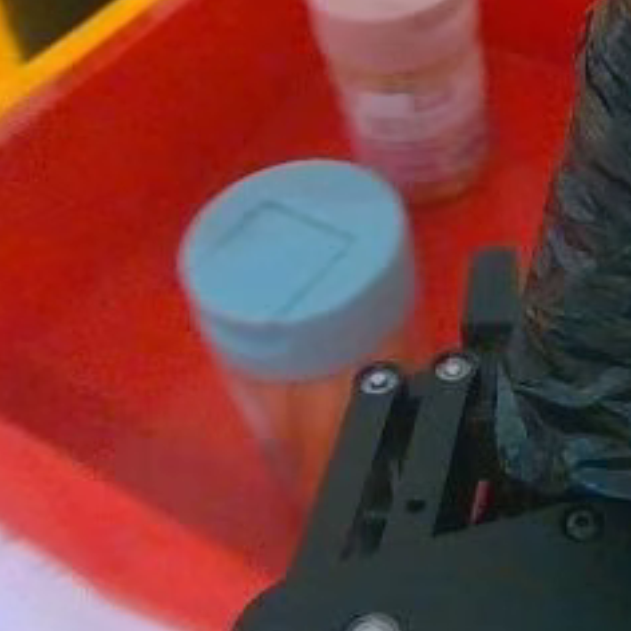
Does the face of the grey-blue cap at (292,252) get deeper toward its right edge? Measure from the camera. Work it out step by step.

Normal (right, down, forward): (-0.21, -0.59, -0.78)
Result: no

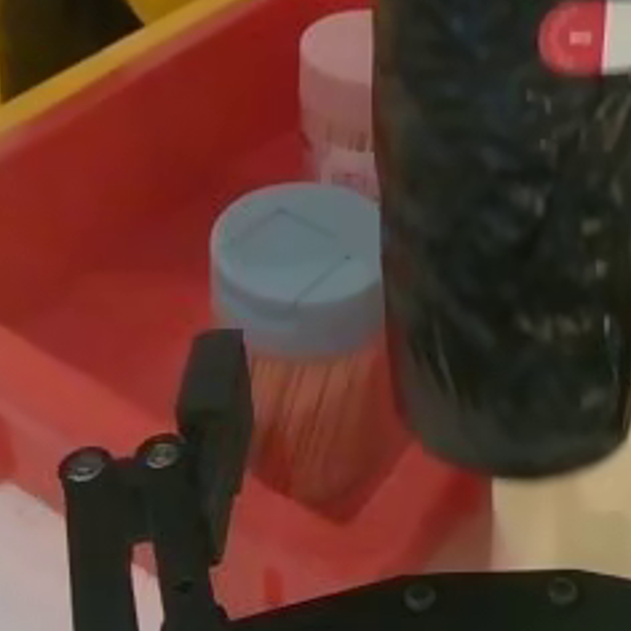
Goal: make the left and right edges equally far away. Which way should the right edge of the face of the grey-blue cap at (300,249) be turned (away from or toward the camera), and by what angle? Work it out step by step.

Normal (right, down, forward): (0.02, -0.67, -0.74)
Result: turn it toward the camera by 1 degree

